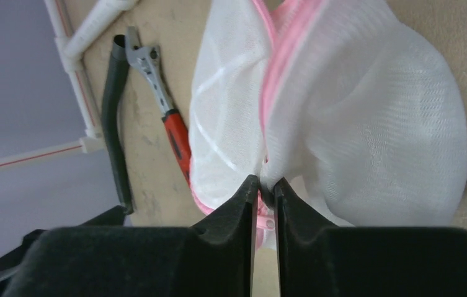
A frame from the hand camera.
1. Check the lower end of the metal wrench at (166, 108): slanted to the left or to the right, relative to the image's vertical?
to the right
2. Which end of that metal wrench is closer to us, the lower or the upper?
the lower end
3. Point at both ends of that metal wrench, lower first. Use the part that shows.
(196, 180) and (132, 26)
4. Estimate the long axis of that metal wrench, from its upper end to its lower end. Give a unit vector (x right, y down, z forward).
x=0.39, y=0.91, z=-0.14
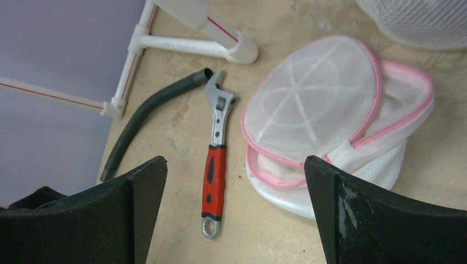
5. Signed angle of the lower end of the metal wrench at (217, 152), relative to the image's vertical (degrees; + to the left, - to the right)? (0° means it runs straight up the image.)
4
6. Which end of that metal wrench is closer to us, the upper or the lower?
the lower end
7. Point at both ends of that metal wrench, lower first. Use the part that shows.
(211, 238) and (222, 71)
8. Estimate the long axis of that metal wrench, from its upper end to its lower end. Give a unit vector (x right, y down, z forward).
x=-0.05, y=0.97, z=-0.22
